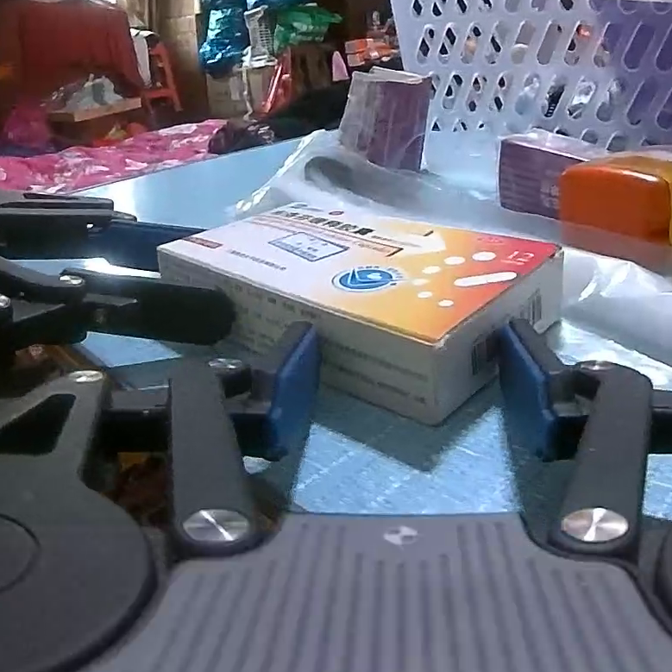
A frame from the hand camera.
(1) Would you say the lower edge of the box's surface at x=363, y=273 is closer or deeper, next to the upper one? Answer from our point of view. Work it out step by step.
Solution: Normal (right, down, forward): [-0.11, -0.86, -0.50]
Result: Closer.
